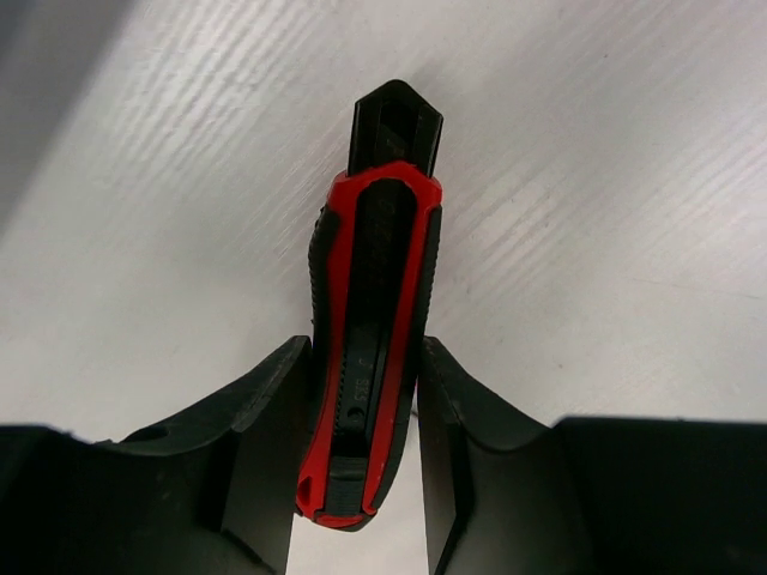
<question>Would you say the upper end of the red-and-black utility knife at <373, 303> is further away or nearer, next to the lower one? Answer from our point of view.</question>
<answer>nearer</answer>
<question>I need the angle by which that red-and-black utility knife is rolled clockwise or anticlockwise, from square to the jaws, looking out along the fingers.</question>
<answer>6° clockwise</answer>
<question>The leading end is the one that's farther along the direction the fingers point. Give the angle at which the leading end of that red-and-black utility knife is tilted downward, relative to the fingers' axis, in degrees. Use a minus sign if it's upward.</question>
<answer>-62</answer>
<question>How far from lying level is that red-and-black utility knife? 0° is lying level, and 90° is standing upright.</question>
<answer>8°</answer>
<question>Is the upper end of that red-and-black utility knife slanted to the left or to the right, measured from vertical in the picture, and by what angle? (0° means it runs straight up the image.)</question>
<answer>5° to the right</answer>
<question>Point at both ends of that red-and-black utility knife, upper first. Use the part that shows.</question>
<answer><394, 80> and <352, 530></answer>
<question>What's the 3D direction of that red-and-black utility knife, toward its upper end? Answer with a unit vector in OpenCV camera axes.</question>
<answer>x=0.09, y=-0.93, z=-0.37</answer>
